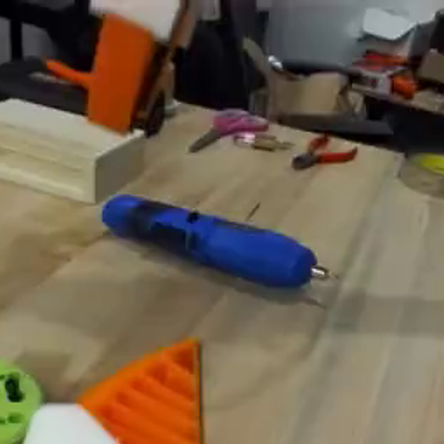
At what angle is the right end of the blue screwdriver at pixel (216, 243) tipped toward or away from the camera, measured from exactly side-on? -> 22 degrees toward the camera.
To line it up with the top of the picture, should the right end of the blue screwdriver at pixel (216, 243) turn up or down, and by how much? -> Turn it 18 degrees up.
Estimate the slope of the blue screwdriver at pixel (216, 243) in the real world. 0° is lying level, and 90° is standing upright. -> 1 degree.
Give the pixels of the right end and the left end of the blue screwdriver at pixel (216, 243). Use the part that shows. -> (329, 279) and (104, 207)
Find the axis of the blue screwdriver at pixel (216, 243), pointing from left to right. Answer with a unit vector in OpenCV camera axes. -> x=0.89, y=0.27, z=-0.36
